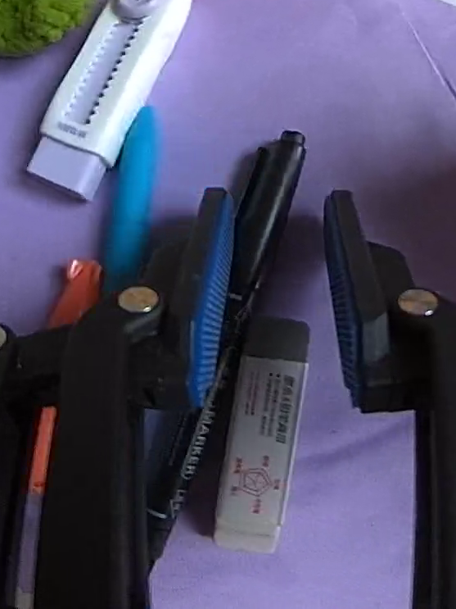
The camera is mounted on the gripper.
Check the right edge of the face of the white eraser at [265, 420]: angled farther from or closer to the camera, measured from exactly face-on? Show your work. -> Normal (right, down, forward): [0.08, -0.12, -0.99]
Result: farther from the camera
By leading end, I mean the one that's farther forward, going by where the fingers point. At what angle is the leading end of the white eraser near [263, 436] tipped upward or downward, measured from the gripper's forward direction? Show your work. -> Ends: upper [283, 318]; lower [241, 551]
Axis, lower to upper (right, down, forward): [0.20, -0.97, 0.11]
Fingers: [0.09, -0.66, 0.75]
Result: 41 degrees upward
